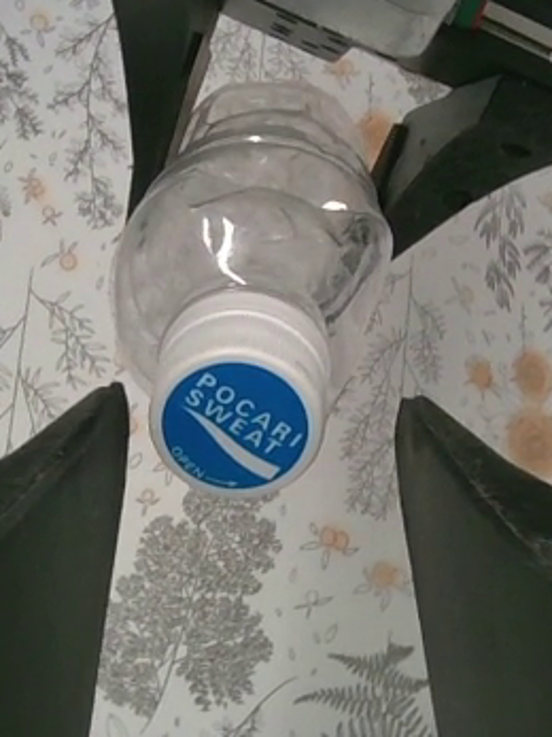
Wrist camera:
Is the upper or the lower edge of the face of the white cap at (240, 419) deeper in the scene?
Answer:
the lower edge
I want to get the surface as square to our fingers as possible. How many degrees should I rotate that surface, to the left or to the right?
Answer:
turn it 2° to the right
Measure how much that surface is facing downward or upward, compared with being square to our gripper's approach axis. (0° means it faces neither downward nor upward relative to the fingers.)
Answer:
26° upward
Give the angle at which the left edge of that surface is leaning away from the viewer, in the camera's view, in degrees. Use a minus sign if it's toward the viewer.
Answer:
5
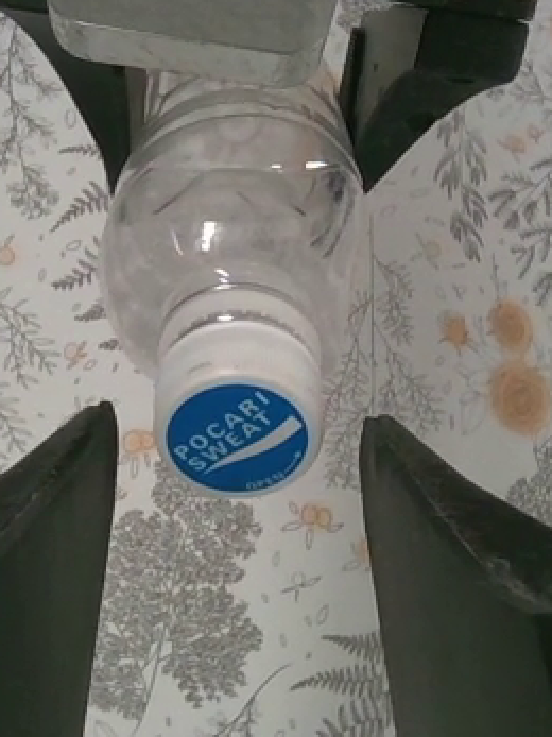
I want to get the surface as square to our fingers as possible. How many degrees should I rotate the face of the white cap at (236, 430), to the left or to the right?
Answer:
turn it 4° to the left
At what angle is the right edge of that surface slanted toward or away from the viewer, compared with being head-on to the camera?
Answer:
4° away from the viewer
